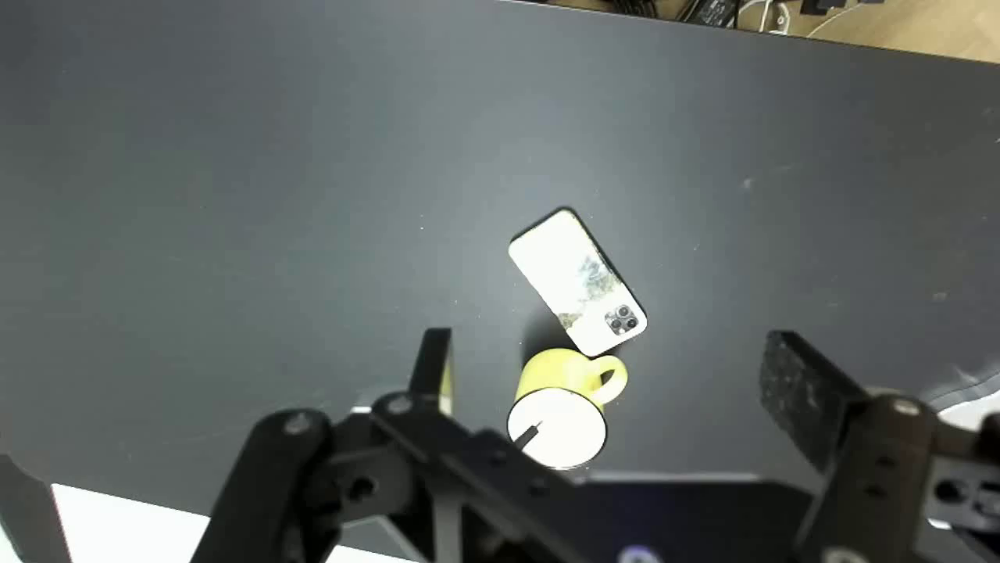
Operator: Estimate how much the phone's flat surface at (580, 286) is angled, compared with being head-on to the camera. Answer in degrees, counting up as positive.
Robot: -24
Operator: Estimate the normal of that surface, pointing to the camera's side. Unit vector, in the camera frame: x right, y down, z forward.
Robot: (-0.16, 0.40, -0.90)
